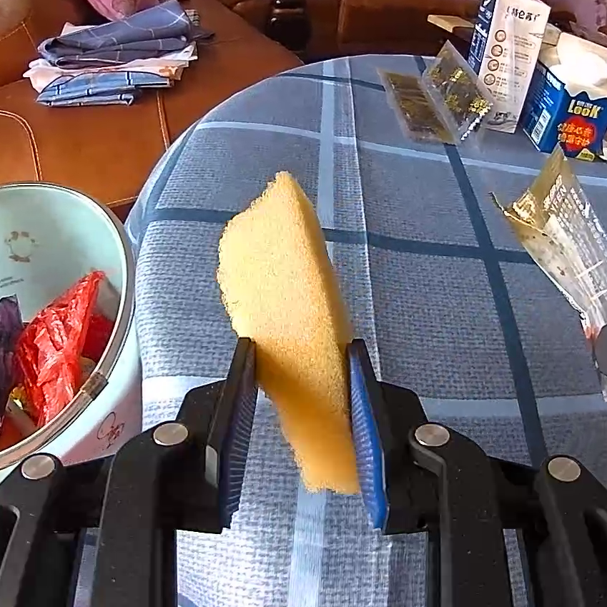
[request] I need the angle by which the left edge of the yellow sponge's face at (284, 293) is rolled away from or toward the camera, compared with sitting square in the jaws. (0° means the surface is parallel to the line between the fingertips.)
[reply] 17° away
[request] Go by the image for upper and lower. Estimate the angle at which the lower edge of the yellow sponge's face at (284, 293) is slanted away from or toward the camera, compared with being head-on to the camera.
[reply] 6° toward
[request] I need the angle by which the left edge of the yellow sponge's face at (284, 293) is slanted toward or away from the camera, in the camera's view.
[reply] 19° away
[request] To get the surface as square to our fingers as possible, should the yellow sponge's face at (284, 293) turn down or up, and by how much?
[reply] turn it 27° down
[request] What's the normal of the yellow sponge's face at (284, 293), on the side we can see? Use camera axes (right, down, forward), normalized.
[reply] (-0.28, -0.07, -0.96)
